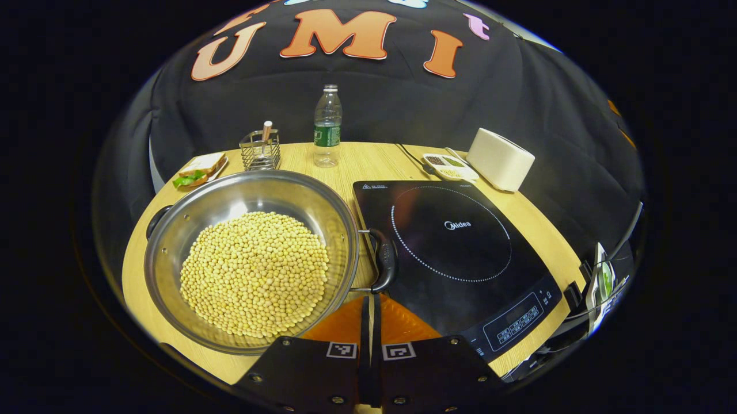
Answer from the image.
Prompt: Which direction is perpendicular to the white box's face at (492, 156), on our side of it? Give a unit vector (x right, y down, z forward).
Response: x=-0.97, y=-0.02, z=-0.25

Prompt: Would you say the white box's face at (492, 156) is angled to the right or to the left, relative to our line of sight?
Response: To the left

